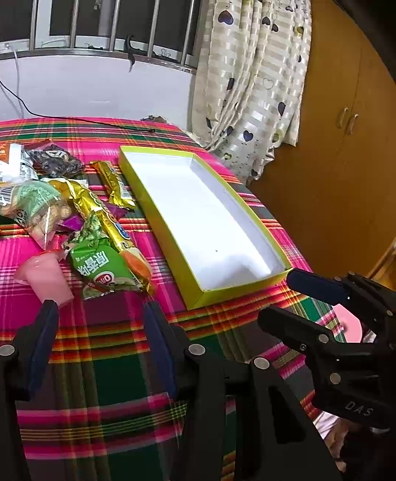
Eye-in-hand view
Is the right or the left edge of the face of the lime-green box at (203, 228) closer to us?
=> Left.
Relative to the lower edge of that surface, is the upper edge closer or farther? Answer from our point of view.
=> Farther.
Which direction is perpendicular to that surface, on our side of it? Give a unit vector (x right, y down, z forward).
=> x=0.39, y=-0.69, z=-0.61
